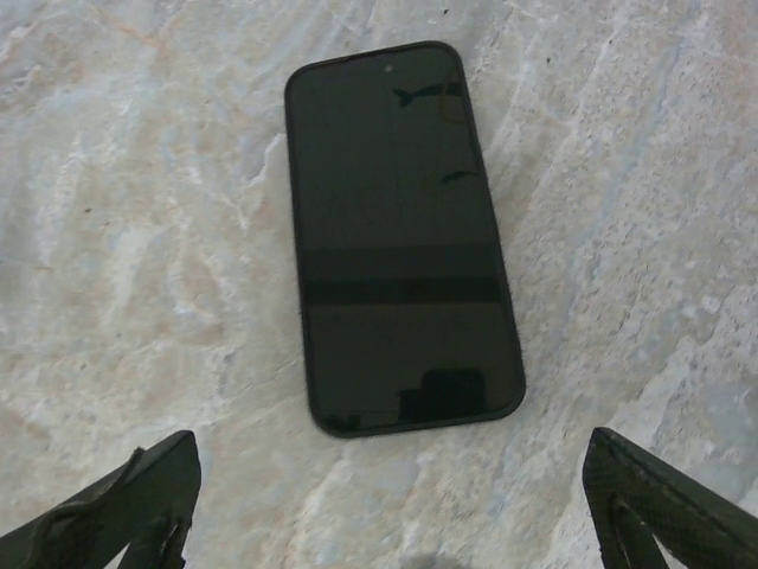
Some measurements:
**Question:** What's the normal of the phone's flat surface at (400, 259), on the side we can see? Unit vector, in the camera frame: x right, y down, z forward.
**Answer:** x=-0.15, y=-0.25, z=-0.96

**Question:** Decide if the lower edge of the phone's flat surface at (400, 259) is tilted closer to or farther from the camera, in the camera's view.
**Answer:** Closer

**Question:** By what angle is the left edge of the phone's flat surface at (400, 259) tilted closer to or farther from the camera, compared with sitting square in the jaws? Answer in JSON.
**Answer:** {"direction": "farther", "degrees": 7}

